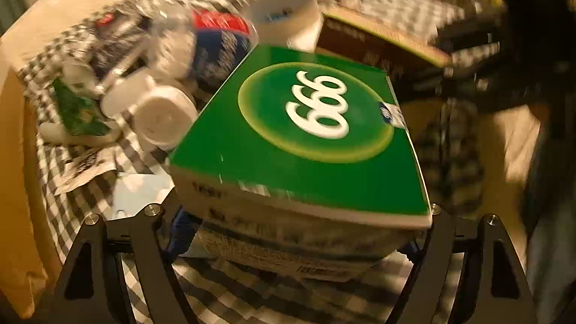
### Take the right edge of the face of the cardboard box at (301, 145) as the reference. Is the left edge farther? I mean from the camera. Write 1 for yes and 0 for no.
0

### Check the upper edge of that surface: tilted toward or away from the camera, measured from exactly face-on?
Away from the camera

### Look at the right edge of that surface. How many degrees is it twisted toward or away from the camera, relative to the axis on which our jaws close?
Away from the camera by 7°

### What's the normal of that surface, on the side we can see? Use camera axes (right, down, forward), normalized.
(0.13, -0.59, -0.79)

